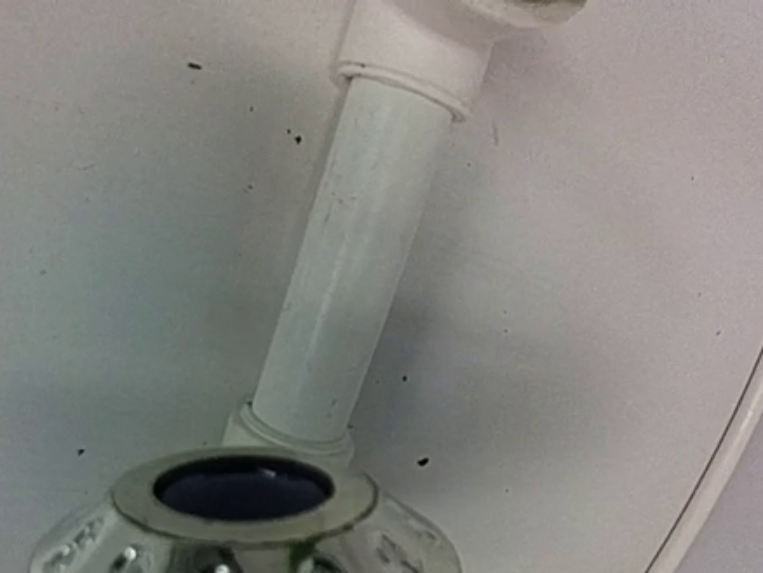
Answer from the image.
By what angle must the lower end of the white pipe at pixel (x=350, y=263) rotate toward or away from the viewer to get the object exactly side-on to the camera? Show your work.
Ends: lower (x=295, y=437); upper (x=402, y=88)
Axis, upper to lower (right, down, forward): x=-0.31, y=0.94, z=0.13
Result: Turn it toward the viewer by 7°.
